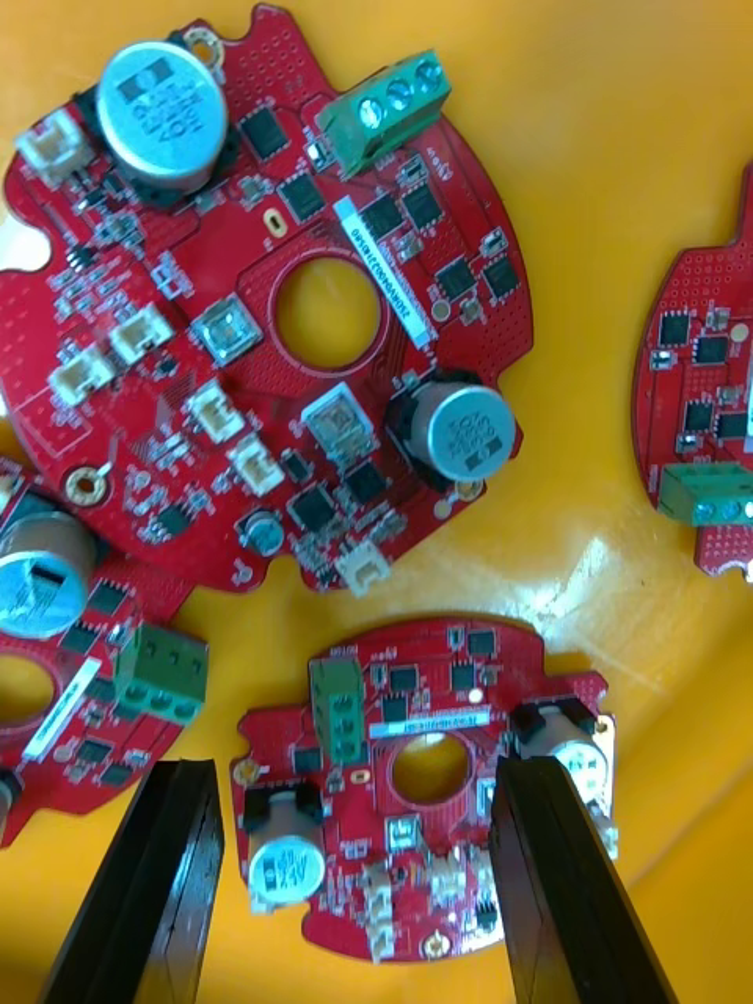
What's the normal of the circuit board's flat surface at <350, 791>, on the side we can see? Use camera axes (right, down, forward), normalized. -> (0.15, 0.20, -0.97)
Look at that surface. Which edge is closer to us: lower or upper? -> the upper edge
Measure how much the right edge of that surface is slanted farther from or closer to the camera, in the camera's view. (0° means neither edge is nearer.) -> farther from the camera by 8°
